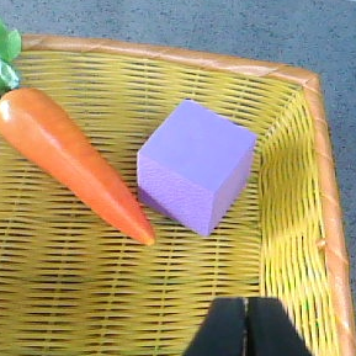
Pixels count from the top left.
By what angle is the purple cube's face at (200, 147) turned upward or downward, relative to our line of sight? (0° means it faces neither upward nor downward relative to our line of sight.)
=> 37 deg upward.
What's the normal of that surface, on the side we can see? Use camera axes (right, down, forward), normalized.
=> x=0.06, y=-0.57, z=-0.82
